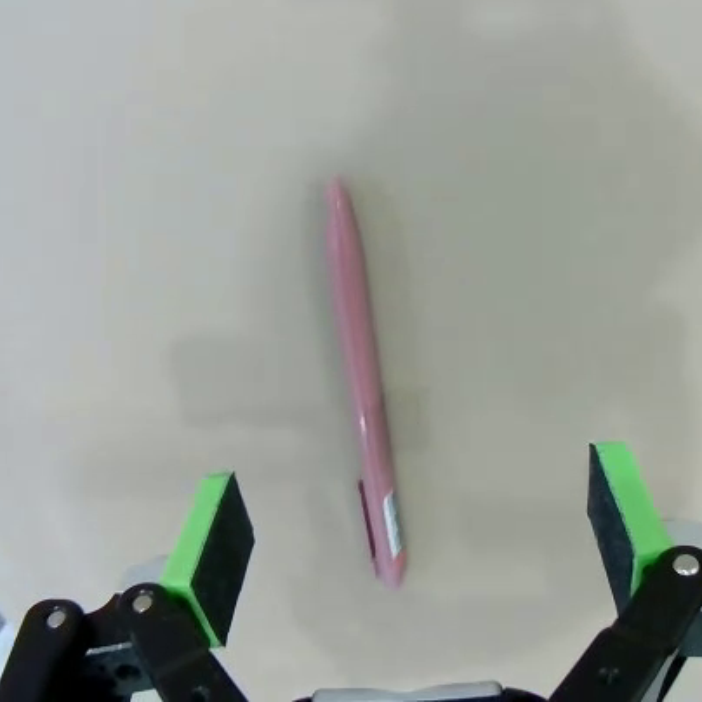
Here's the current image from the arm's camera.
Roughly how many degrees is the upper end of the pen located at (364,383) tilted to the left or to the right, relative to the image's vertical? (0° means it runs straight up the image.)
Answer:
8 degrees to the left
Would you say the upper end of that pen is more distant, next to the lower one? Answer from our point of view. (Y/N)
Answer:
N
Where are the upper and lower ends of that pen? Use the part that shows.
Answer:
(337,179) and (394,586)
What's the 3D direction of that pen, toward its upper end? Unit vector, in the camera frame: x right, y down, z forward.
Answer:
(-0.13, -0.91, -0.40)
